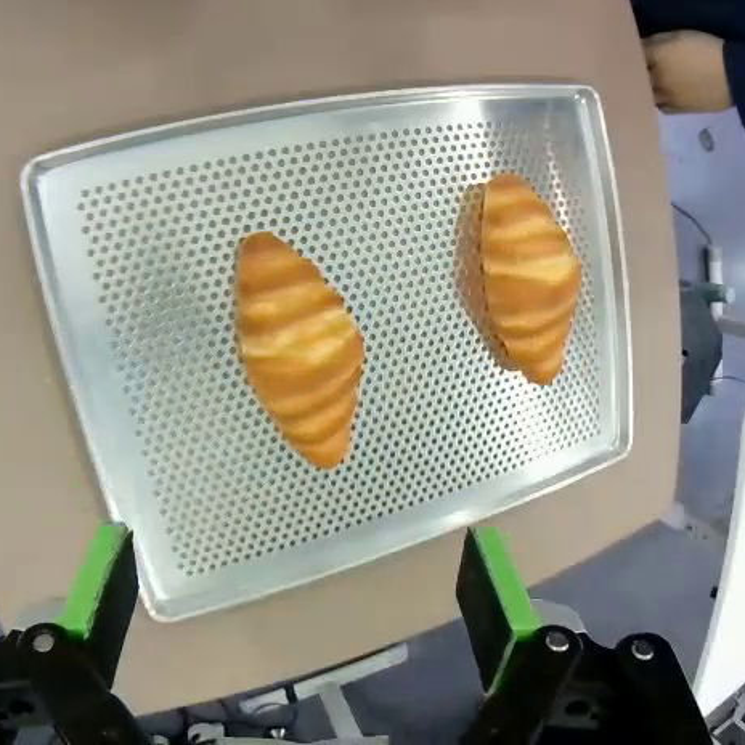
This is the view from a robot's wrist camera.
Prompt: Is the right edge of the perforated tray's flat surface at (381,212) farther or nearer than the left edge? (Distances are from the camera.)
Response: farther

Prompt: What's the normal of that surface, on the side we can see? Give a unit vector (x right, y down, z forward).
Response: (0.36, 0.20, -0.91)

